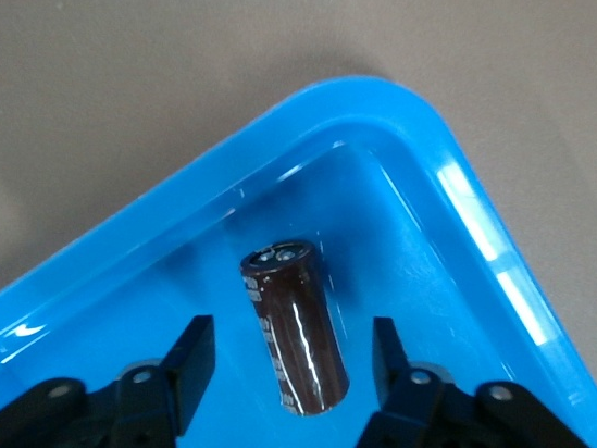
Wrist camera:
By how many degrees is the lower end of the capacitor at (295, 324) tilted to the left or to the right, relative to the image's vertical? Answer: 13 degrees to the right
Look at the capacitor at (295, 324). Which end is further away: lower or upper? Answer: the lower end
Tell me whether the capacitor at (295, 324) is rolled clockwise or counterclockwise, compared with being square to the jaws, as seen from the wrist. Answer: counterclockwise
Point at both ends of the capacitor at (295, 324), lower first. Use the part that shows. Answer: (316, 414) and (276, 243)
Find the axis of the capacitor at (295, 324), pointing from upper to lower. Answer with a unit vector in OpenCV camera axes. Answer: (0.21, 0.95, 0.23)
